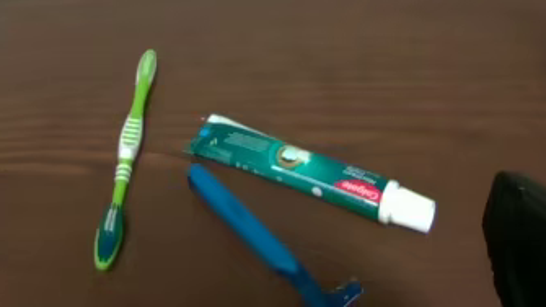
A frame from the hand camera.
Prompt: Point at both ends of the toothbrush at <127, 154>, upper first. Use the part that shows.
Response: <150, 49> and <101, 270>

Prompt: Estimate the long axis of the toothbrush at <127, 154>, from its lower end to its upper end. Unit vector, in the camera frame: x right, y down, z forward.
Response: [-0.05, -0.74, 0.67]

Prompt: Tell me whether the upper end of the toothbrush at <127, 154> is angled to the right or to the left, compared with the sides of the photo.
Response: to the right

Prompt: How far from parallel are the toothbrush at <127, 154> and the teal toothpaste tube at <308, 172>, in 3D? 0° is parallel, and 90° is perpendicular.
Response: 58°

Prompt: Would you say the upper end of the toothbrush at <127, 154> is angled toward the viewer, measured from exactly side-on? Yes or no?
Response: no

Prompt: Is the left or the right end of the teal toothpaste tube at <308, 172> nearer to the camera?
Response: the right end

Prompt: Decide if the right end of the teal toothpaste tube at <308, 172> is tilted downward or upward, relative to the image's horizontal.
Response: downward

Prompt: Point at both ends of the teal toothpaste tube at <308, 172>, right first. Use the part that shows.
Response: <433, 218> and <195, 130>

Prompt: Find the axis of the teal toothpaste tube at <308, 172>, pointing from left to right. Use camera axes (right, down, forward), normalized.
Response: [0.87, 0.30, -0.40]

